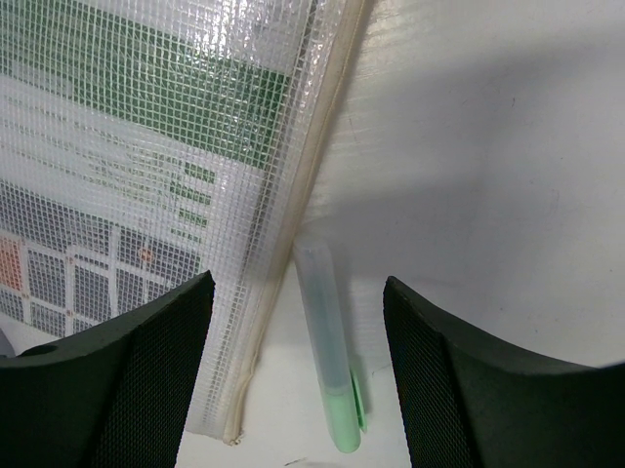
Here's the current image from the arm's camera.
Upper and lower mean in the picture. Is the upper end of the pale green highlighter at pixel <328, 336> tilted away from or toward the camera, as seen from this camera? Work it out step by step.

Ends: upper <308, 233>; lower <350, 452>
Axis, lower to upper (right, down, forward): (-0.18, -0.93, -0.31)
Result: Toward

